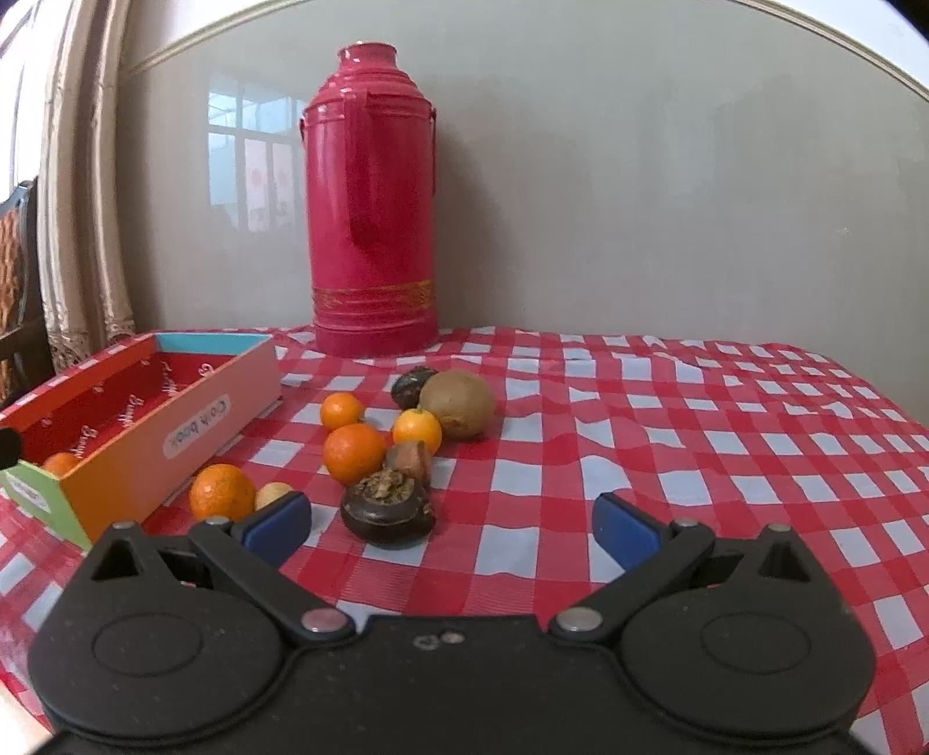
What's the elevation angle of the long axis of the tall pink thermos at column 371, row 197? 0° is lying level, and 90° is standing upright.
89 degrees
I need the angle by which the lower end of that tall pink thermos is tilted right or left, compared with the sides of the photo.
3 degrees right
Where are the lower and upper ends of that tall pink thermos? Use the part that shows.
column 382, row 356 and column 368, row 41
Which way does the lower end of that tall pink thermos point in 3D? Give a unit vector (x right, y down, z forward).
x=0.01, y=0.91, z=0.41
